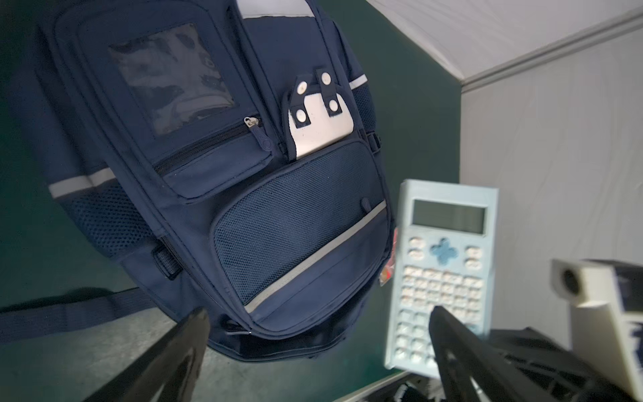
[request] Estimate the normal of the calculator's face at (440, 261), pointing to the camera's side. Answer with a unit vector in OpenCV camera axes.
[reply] [-0.16, -0.13, -0.98]
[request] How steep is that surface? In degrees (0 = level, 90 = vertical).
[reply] 42 degrees
